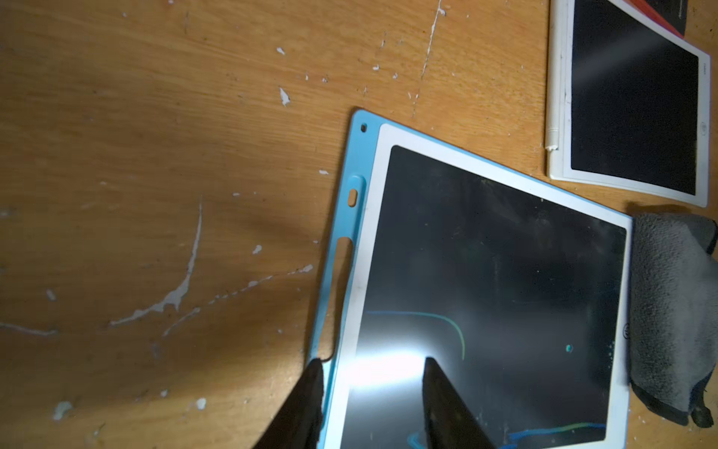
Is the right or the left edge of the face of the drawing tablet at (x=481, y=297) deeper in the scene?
the right edge

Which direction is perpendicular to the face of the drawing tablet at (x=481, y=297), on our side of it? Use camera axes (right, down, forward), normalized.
[0.31, 0.00, -0.95]

